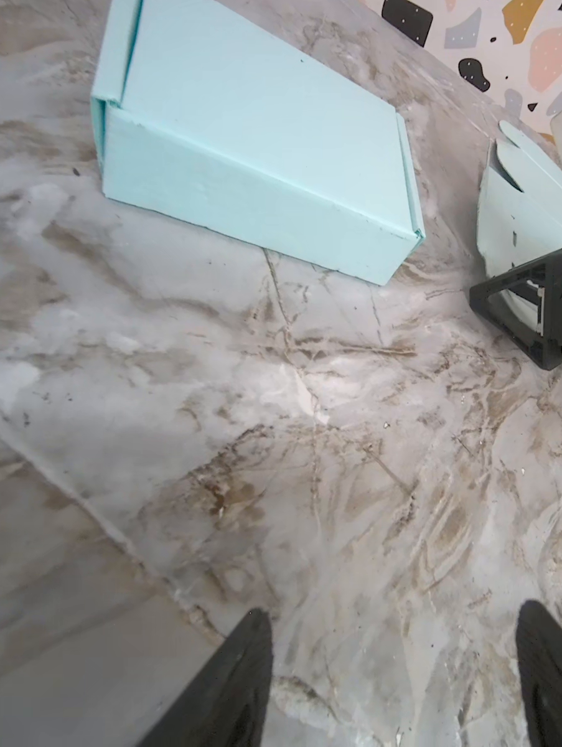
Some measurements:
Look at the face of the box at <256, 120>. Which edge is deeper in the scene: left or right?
The right edge
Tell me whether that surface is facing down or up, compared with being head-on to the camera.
Up
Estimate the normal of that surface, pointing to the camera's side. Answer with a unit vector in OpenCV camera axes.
[0.33, -0.42, -0.84]
